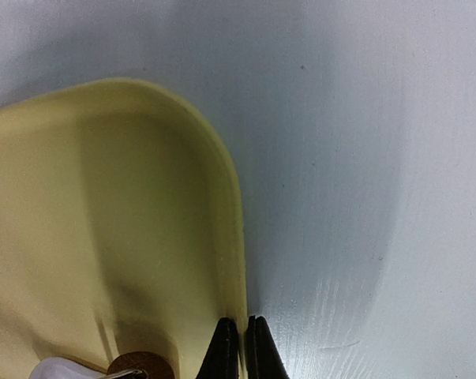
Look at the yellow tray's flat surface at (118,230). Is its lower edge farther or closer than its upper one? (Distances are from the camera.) farther
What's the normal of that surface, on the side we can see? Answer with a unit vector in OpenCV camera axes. x=-0.02, y=0.26, z=-0.96
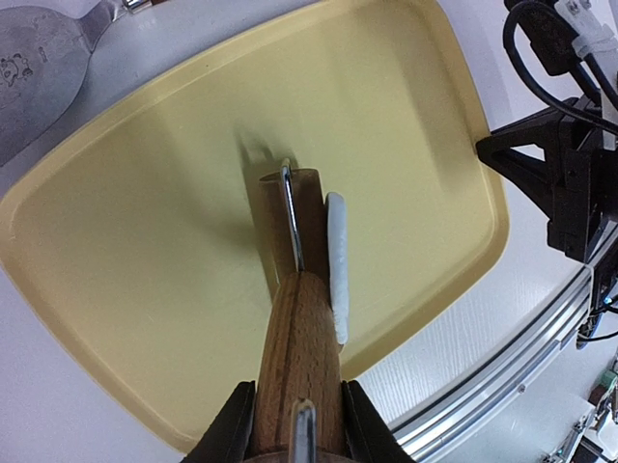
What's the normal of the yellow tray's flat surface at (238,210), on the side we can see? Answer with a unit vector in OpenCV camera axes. x=0.32, y=0.22, z=-0.92
